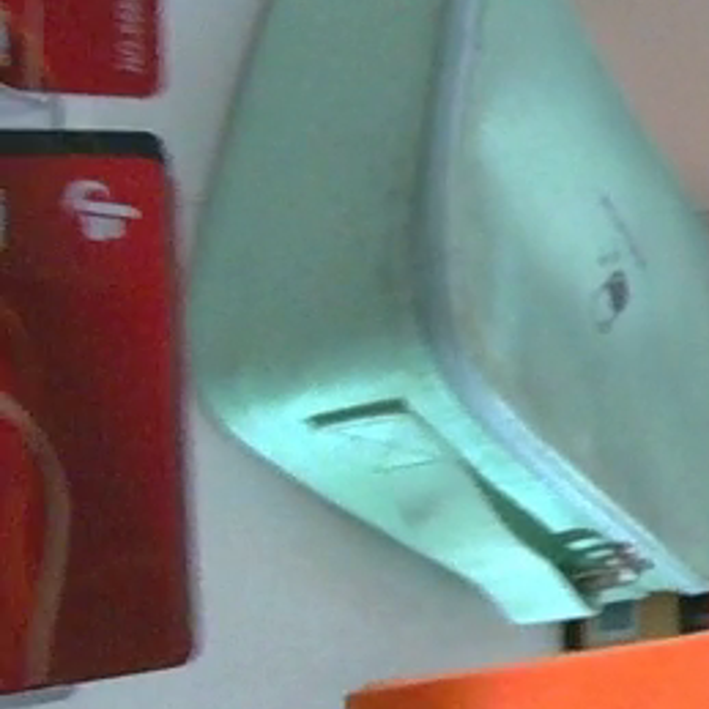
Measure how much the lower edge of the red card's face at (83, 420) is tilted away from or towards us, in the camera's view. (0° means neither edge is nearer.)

12° towards us

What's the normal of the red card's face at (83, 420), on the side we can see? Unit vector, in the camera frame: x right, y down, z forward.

x=-0.02, y=-0.25, z=-0.97

